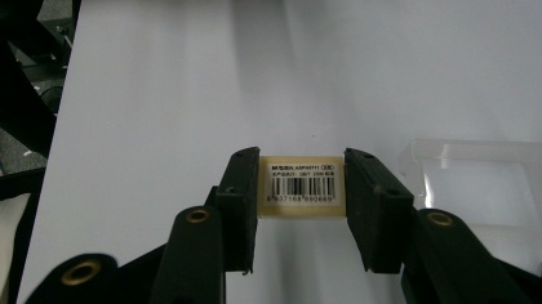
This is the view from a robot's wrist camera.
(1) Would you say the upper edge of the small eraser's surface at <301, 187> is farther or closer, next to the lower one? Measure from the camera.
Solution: farther
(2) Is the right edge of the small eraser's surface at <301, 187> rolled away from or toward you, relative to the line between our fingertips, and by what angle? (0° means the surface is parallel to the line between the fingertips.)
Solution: toward by 3 degrees
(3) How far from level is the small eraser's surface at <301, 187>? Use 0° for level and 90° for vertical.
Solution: 8 degrees
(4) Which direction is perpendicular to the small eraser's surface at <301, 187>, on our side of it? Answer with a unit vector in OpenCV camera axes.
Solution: [-0.05, -0.28, -0.96]
